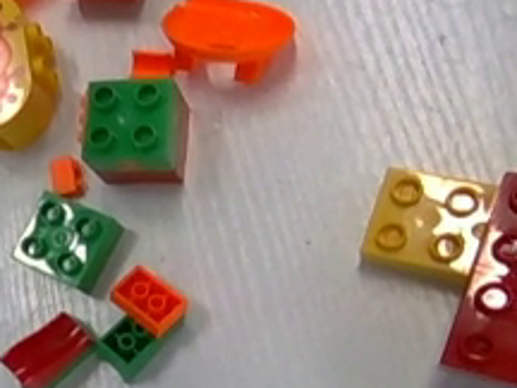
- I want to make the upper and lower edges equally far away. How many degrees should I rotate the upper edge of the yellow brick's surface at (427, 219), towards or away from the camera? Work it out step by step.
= Normal (right, down, forward): (-0.23, -0.23, -0.94)
Result: Turn it 12° towards the camera.
